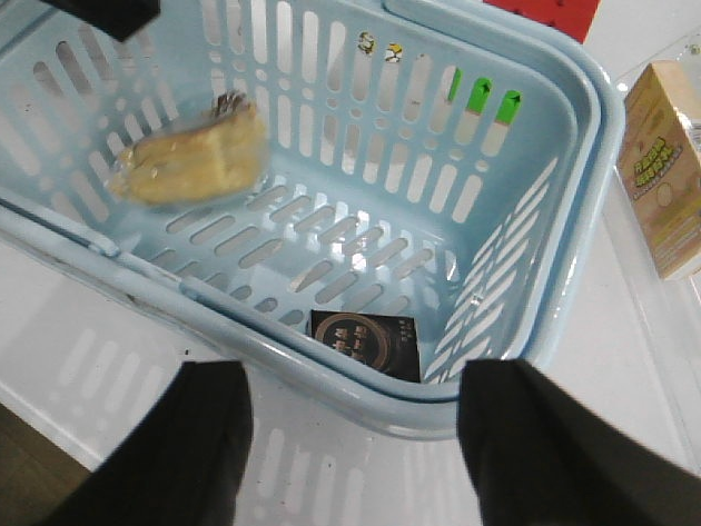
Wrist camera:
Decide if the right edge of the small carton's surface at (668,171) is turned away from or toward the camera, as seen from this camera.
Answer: toward the camera
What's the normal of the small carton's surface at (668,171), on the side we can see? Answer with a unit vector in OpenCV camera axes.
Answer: x=-0.99, y=0.03, z=-0.12
